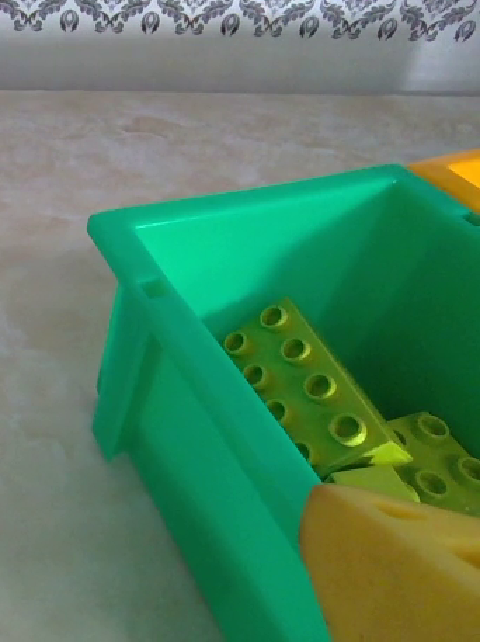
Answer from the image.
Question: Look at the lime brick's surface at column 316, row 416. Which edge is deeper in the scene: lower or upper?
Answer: the upper edge

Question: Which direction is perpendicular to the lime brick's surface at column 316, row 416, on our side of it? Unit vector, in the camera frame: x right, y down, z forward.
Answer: x=-0.22, y=-0.58, z=-0.78

